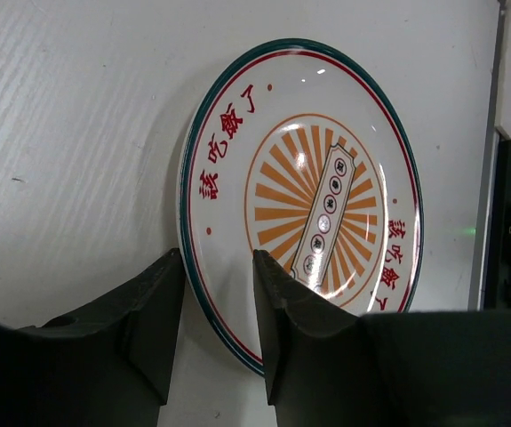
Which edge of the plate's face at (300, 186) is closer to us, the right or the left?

The left edge.

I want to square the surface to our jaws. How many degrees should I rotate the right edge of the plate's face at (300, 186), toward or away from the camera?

Turn it toward the camera by 31 deg.

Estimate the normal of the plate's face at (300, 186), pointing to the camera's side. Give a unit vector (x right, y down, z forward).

(0.57, -0.03, -0.82)

